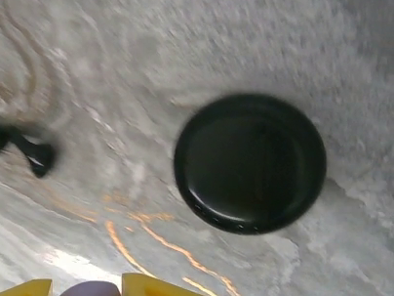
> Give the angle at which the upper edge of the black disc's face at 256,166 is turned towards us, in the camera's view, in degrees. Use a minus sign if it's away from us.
6
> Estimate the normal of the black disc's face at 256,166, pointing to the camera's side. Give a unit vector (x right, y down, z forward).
x=-0.18, y=0.06, z=-0.98
